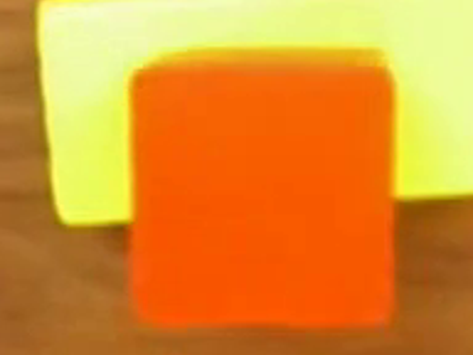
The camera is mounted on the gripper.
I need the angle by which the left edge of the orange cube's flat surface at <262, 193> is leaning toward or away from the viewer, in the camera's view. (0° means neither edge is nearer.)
away from the viewer by 5°
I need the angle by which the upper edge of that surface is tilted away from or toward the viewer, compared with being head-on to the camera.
toward the viewer by 12°
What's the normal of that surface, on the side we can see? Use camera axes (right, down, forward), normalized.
(-0.09, 0.20, -0.97)
